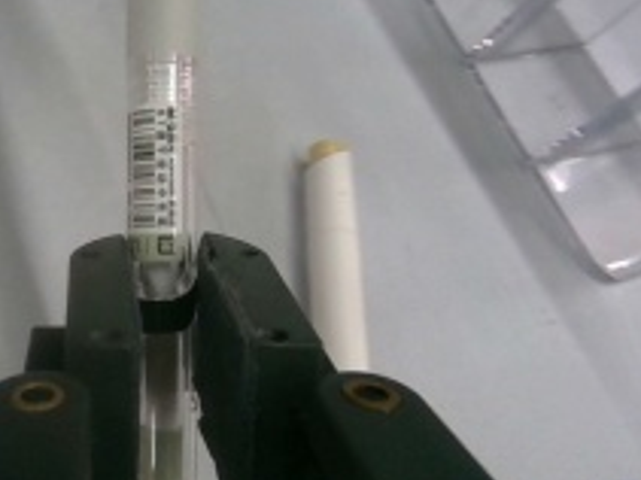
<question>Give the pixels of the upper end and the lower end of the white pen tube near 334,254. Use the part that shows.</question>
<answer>325,140 and 343,369</answer>
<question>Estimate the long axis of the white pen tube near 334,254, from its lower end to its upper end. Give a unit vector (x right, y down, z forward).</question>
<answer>[-0.06, -0.91, 0.41]</answer>
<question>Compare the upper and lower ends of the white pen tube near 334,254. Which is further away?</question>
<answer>Upper.</answer>
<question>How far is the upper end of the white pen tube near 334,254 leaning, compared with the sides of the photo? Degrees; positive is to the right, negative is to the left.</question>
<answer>-4</answer>
